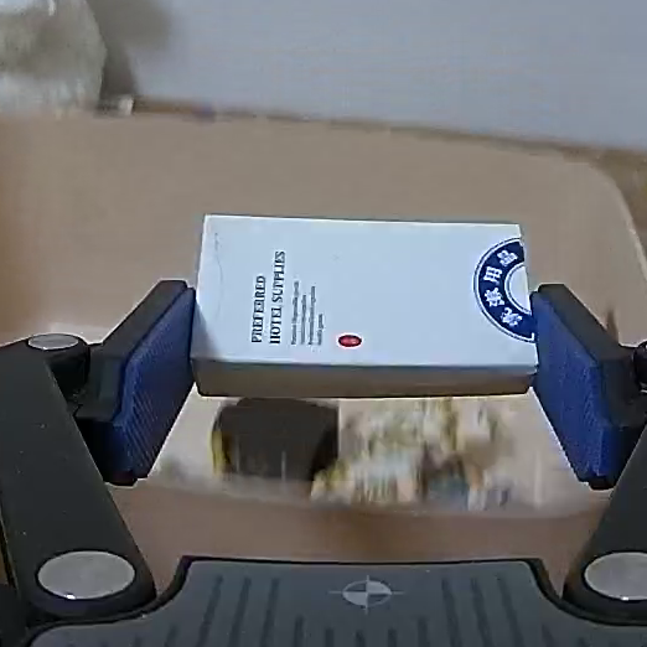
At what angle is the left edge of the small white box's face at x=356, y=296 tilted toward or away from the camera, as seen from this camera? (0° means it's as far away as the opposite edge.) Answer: toward the camera by 2 degrees
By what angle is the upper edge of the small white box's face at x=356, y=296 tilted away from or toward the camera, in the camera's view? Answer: away from the camera by 28 degrees
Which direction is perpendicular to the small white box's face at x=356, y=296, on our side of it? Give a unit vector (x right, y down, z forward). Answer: (0.01, -0.45, -0.89)
